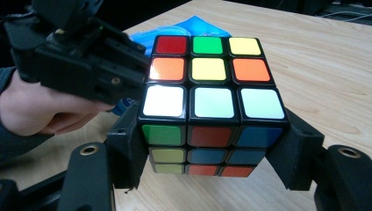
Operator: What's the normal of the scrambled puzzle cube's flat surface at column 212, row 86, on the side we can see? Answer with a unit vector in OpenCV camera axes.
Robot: [0.03, -0.52, -0.86]
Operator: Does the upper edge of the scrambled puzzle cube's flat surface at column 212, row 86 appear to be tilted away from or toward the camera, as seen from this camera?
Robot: Away.
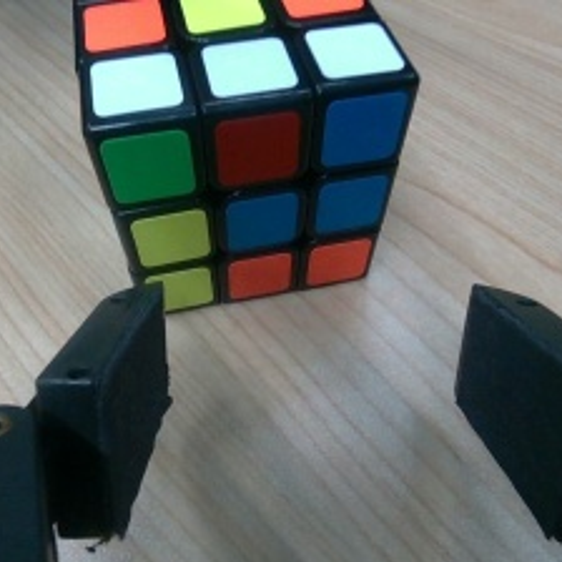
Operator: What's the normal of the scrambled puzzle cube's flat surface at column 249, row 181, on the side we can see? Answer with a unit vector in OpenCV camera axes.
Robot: [0.25, 0.79, -0.56]
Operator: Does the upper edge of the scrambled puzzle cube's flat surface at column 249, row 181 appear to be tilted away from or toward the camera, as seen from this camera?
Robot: Toward.
